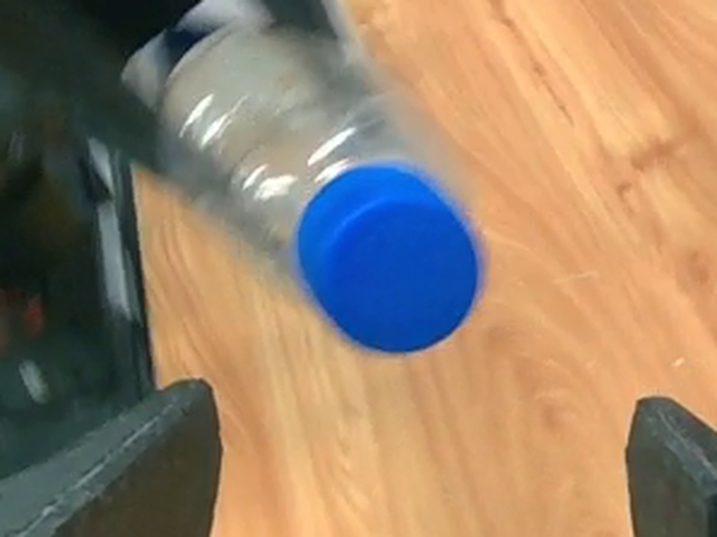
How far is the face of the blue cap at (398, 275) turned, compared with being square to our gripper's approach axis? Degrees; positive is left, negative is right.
-16
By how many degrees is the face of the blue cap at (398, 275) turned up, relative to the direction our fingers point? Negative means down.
37
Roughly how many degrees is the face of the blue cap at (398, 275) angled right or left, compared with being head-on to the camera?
9 deg right
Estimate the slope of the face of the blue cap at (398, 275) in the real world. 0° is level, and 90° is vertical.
57 deg
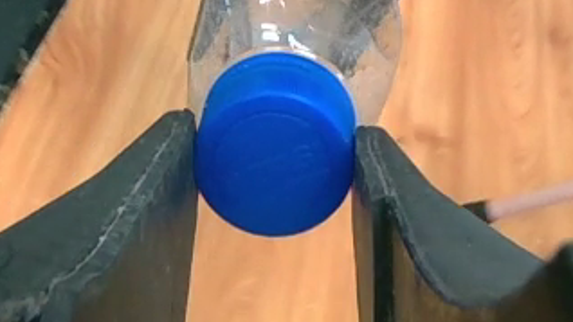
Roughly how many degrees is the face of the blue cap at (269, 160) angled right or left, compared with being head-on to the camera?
6 deg left
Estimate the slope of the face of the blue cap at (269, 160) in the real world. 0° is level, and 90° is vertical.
59 deg
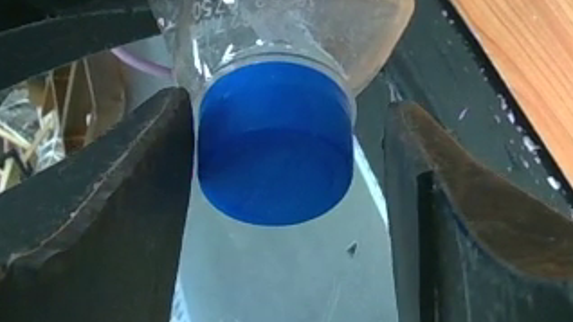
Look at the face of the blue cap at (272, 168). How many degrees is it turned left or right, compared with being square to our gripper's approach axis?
2 deg right
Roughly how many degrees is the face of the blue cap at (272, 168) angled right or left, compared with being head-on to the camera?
2 deg left
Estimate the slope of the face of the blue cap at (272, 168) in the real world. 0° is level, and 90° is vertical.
66 deg
